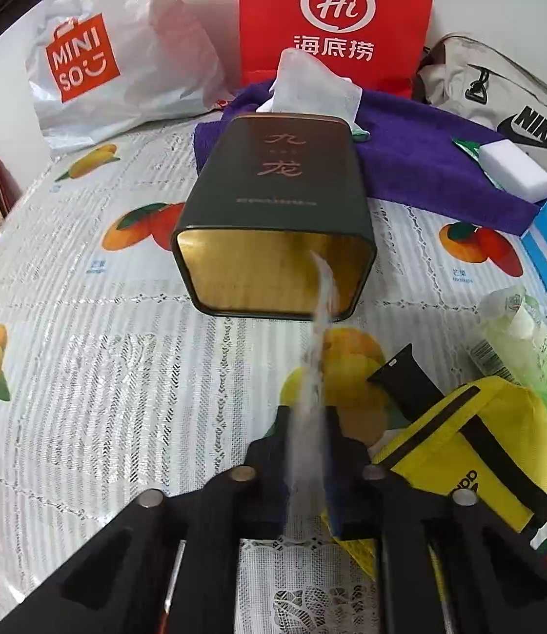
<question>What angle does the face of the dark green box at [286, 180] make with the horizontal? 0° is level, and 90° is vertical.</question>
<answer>1 degree</answer>
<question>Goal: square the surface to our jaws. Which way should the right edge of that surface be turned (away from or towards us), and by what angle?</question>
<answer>turn it towards us by 4 degrees</answer>
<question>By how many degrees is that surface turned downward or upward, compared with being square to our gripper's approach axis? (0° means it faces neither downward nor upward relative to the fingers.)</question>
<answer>up by 41 degrees</answer>
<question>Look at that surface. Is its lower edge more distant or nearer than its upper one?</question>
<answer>nearer</answer>
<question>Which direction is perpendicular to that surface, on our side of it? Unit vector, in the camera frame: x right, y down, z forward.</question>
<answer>(-0.01, -0.50, -0.87)</answer>
